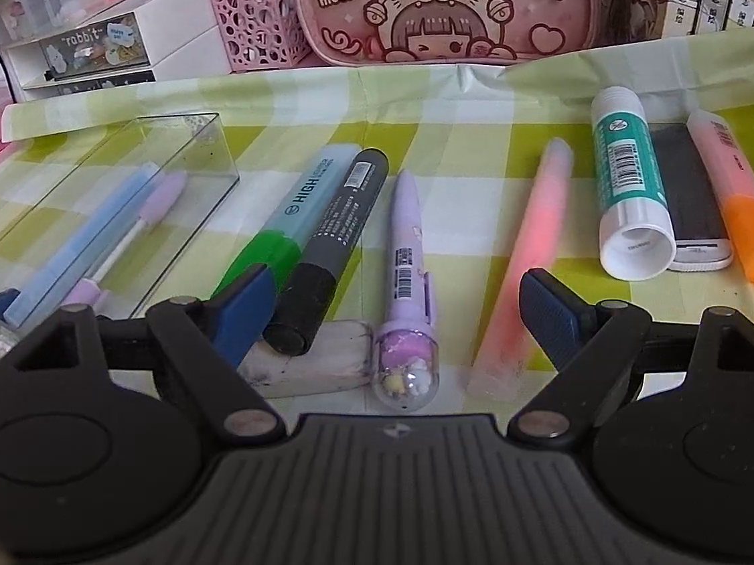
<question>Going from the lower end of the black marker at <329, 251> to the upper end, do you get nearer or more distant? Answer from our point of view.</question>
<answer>more distant</answer>
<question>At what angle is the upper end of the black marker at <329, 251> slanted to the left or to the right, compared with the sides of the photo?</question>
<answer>25 deg to the right</answer>
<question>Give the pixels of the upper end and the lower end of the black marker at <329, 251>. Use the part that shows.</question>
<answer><377, 150> and <281, 353></answer>
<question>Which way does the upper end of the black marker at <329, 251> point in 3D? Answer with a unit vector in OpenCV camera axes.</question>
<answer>x=0.22, y=-0.66, z=0.72</answer>
